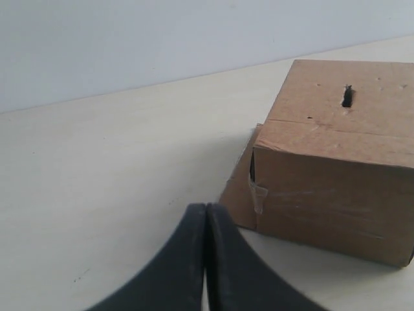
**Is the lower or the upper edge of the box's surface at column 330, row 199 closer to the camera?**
The upper edge

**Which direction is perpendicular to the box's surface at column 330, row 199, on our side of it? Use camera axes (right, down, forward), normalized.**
(-0.37, 0.58, -0.72)

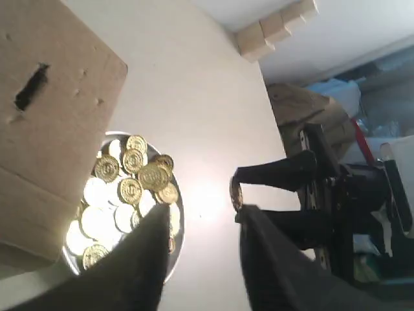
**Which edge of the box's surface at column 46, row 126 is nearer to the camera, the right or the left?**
The left edge

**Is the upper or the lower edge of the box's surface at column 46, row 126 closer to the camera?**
The lower edge

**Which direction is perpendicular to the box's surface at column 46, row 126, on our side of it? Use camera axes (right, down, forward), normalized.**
(0.81, -0.30, -0.51)

